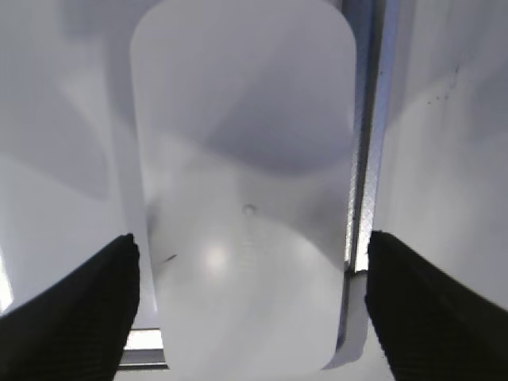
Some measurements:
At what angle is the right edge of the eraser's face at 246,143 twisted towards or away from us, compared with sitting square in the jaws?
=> away from us by 2°
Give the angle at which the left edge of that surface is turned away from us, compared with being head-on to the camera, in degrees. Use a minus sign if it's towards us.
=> -2
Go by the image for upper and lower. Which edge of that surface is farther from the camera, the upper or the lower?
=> the lower edge
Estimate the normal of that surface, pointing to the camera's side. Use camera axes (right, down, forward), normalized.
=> [0.05, 0.29, -0.96]
